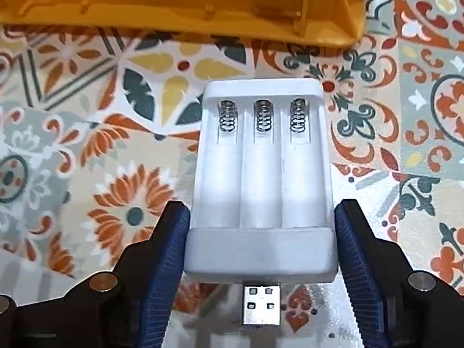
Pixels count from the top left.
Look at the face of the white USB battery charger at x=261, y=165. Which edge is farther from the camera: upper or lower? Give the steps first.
Normal (right, down, forward): [-0.11, -0.42, -0.90]
Result: The upper edge
